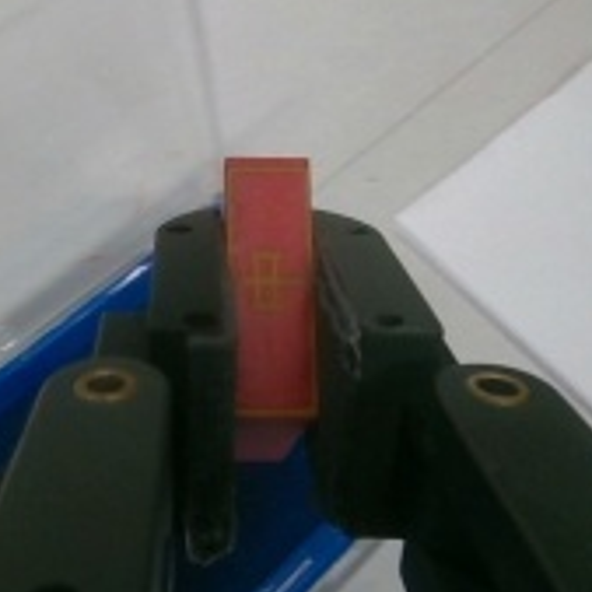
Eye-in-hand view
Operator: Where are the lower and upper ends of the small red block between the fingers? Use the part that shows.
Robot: (288, 460) and (264, 156)
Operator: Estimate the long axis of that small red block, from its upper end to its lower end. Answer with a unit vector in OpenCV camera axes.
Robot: (0.09, 0.97, -0.22)
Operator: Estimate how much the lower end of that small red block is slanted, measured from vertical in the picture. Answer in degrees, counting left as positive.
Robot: -5
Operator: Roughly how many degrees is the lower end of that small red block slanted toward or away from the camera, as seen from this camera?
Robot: 13° toward.
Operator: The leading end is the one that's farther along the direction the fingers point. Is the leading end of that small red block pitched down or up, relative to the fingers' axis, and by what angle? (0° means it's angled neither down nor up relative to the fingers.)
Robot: 63° up.
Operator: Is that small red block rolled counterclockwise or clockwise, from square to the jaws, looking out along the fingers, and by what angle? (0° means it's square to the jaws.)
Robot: 4° counterclockwise.
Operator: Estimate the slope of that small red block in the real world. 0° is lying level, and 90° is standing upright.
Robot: 12°.
